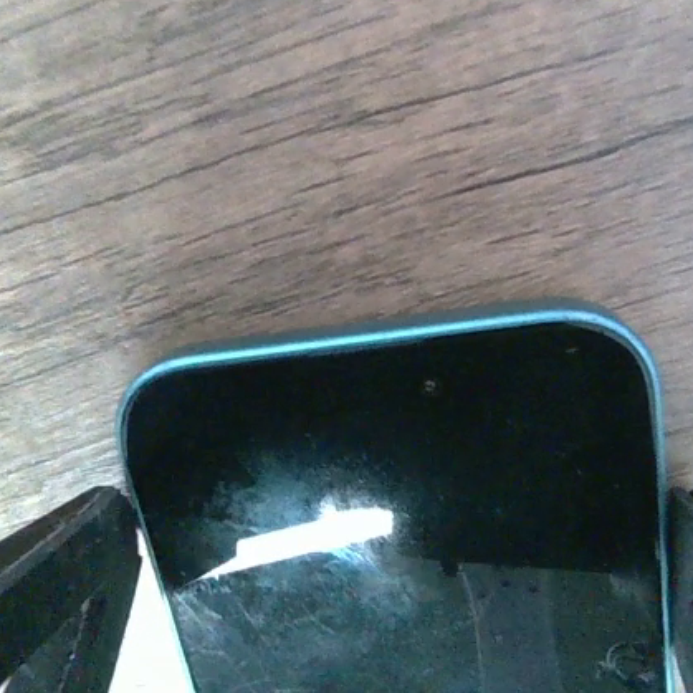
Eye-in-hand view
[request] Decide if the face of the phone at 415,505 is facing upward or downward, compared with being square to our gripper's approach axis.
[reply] up
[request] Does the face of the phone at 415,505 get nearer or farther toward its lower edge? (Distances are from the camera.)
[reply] farther
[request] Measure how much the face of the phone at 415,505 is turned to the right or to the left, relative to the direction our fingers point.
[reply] 2° left
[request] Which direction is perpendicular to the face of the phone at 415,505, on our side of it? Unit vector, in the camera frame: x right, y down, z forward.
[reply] x=-0.11, y=0.31, z=-0.94
